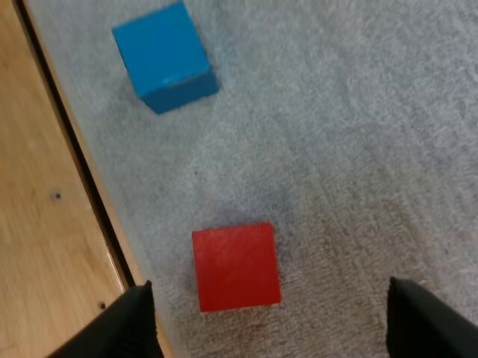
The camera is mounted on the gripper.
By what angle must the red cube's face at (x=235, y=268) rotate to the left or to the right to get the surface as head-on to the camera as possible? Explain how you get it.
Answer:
Normal (right, down, forward): (-0.04, -0.13, -0.99)
Result: Turn it 3 degrees right
